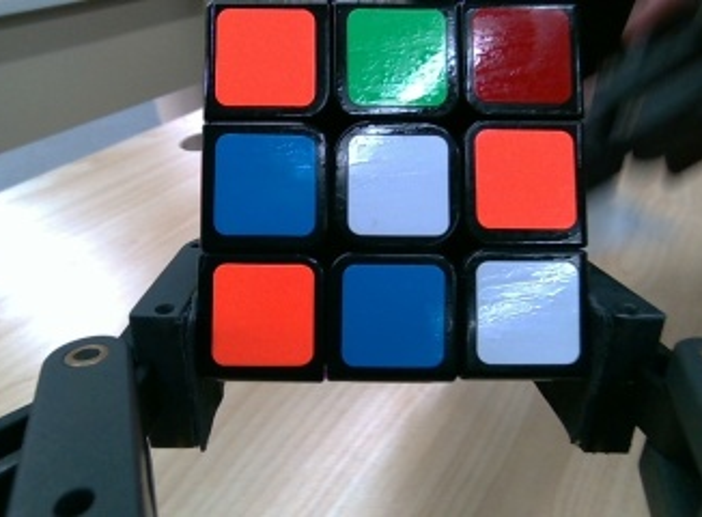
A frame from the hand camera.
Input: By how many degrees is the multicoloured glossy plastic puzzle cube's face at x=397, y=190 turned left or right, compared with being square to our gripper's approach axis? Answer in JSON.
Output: {"direction": "left", "degrees": 1}
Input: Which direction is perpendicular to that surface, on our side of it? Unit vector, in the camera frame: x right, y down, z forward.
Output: x=0.04, y=-0.03, z=-1.00
